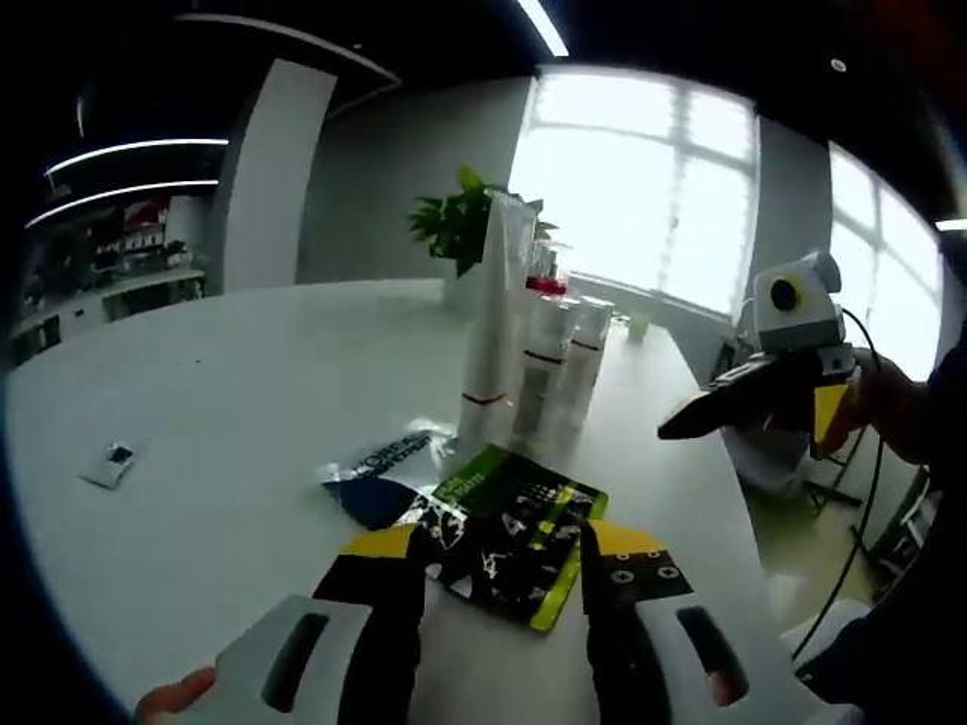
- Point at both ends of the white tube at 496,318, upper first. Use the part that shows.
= 515,194 and 479,442
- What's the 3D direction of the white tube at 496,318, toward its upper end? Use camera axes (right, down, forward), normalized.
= [0.13, -0.95, -0.30]
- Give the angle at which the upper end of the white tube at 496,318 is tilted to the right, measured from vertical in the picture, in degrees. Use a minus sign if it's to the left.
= 8
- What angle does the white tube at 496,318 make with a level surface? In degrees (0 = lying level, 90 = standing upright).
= 88 deg
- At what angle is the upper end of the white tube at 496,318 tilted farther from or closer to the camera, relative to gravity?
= Farther by 1 deg
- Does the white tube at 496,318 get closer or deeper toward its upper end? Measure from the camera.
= Closer
